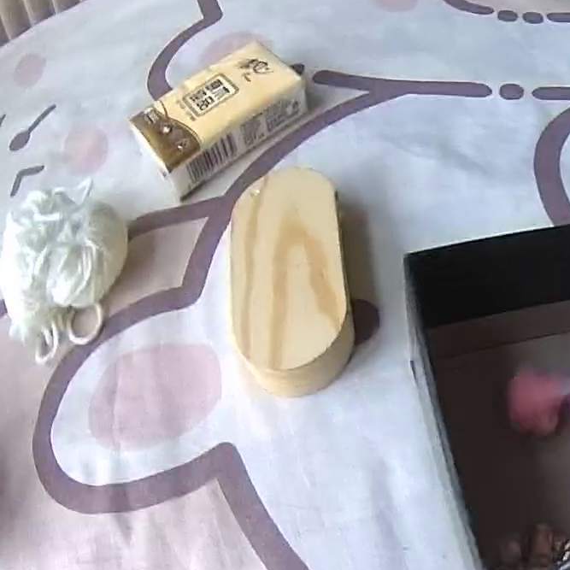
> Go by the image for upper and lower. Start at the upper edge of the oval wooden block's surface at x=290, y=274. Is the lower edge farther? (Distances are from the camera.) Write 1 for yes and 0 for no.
0
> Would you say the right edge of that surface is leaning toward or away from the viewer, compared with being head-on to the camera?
toward the viewer
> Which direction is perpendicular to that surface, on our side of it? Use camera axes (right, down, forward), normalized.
[-0.23, -0.54, -0.81]
